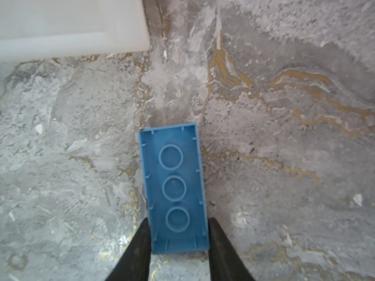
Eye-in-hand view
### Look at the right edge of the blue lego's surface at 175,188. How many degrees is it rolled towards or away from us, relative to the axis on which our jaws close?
4° towards us

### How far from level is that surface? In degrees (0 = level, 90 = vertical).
2°

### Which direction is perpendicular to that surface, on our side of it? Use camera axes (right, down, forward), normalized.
x=-0.01, y=0.02, z=-1.00

